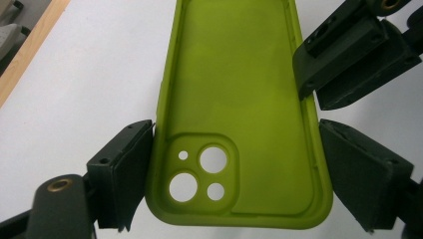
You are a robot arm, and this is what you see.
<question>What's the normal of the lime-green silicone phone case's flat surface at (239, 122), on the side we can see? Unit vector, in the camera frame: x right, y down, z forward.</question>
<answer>[-0.03, -0.44, -0.90]</answer>
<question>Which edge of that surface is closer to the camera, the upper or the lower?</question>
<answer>lower</answer>
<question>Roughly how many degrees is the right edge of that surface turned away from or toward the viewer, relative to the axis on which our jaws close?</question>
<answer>2 degrees toward</answer>
